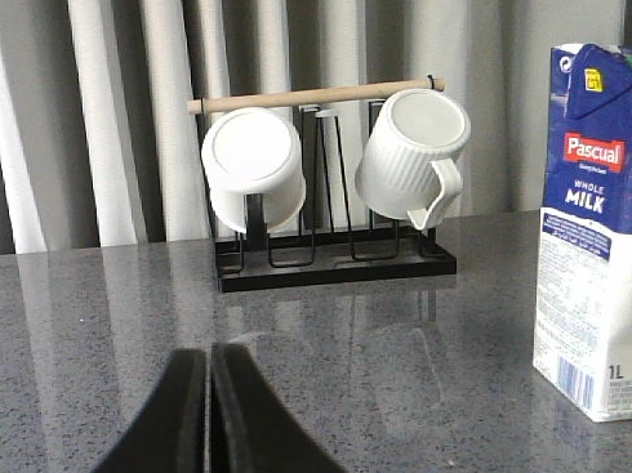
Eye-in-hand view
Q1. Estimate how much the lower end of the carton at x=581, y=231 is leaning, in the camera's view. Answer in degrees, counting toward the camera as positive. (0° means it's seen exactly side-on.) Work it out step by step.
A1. Ends: lower x=576, y=418; upper x=585, y=43
Axis, upper to lower (right, down, forward): (0.05, 0.98, 0.21)
Result: -12

